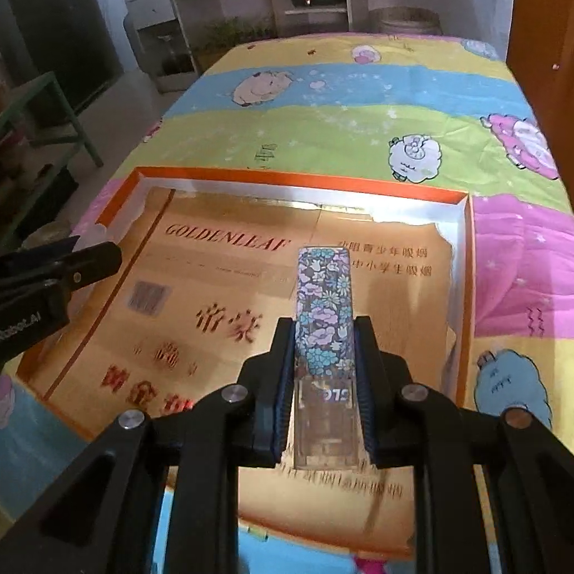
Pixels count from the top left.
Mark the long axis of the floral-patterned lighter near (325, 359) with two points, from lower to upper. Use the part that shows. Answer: (327, 470) and (324, 246)
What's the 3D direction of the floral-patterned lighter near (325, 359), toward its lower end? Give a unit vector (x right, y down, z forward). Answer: x=-0.05, y=0.87, z=-0.48
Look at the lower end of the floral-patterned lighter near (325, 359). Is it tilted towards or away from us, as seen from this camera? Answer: Towards us
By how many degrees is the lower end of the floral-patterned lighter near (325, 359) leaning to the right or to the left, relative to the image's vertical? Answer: To the right by 1°
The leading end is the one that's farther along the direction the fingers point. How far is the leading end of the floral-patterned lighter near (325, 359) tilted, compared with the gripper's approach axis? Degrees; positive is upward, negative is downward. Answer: 38
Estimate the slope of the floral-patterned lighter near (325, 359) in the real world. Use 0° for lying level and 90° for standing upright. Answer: 1°
